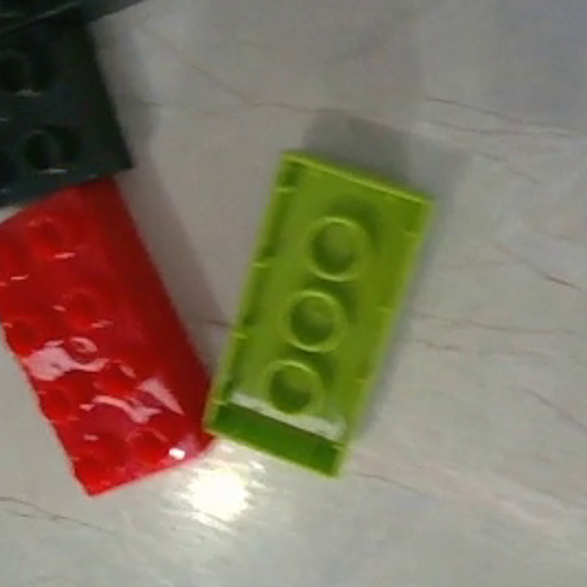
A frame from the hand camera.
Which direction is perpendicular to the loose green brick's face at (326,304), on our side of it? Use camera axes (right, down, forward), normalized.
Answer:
[-0.28, 0.19, -0.94]
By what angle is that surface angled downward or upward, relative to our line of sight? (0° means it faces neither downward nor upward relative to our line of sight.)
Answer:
12 deg down
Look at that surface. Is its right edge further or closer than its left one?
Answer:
closer
